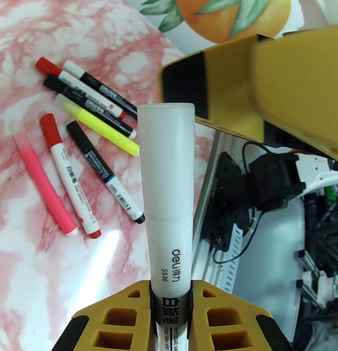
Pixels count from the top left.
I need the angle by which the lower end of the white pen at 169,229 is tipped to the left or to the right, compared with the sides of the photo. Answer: Right by 2 degrees.
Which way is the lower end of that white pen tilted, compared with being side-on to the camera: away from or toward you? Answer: Away.
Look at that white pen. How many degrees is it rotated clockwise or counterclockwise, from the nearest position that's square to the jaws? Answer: CCW by 3 degrees.
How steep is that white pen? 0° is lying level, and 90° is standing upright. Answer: 27 degrees.
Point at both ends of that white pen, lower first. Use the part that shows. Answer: 174,350 and 165,103
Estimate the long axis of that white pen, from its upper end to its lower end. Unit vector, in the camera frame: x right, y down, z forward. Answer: [0.03, 0.96, 0.28]
